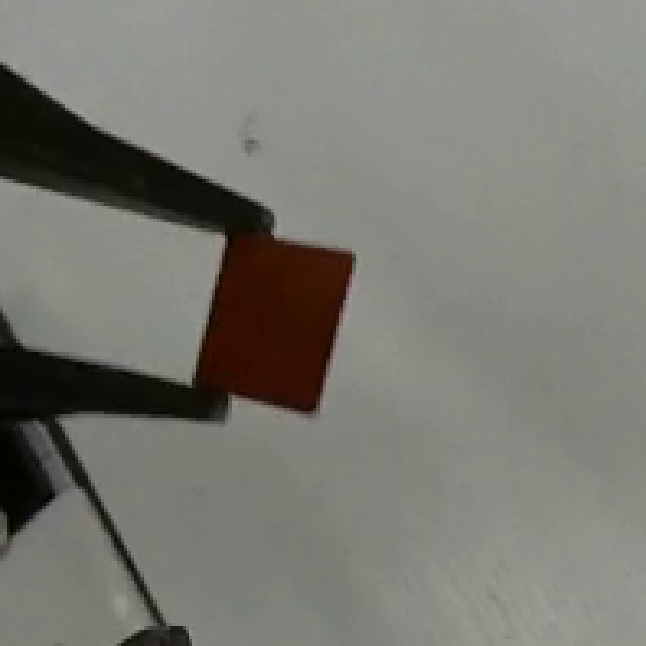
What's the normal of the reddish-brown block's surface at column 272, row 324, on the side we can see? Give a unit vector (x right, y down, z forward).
[-0.43, -0.14, -0.89]

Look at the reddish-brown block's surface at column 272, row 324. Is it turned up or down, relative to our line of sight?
up

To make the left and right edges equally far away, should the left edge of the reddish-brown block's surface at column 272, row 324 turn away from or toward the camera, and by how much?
turn it toward the camera by 28 degrees

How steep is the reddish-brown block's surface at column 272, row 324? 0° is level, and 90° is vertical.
6 degrees

